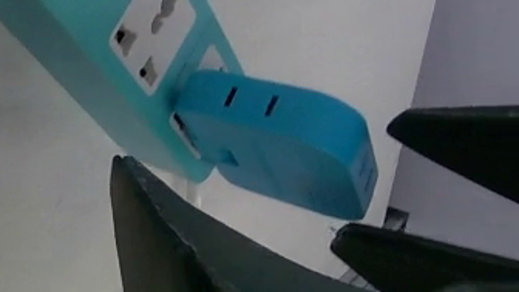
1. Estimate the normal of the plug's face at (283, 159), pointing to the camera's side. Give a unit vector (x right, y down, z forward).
[-0.35, 0.87, -0.36]
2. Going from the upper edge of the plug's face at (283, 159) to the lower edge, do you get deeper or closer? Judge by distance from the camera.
deeper
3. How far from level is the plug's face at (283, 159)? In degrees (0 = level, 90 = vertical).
85°
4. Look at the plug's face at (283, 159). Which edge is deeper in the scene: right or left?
left
